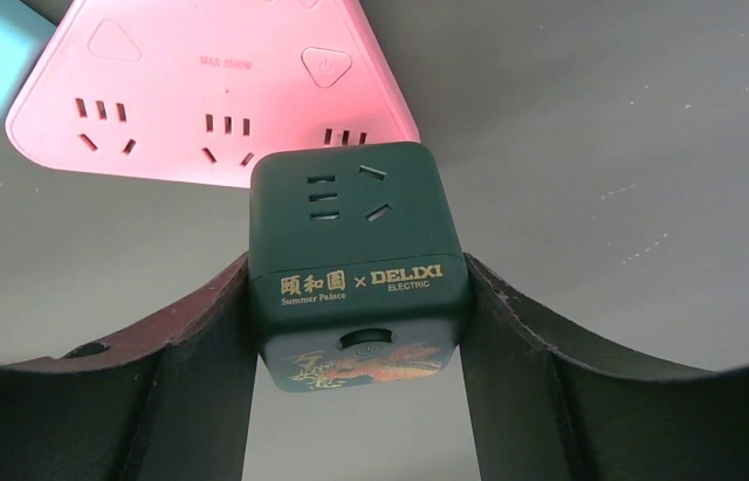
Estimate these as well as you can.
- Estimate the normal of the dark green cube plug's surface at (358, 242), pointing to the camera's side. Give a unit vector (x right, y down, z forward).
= [0.04, -0.50, -0.87]
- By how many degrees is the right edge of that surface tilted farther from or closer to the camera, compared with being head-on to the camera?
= farther from the camera by 1°
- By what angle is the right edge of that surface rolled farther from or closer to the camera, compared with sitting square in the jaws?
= farther from the camera by 1°
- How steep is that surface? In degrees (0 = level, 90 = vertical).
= 66°
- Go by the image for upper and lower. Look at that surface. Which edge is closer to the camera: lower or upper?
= the lower edge
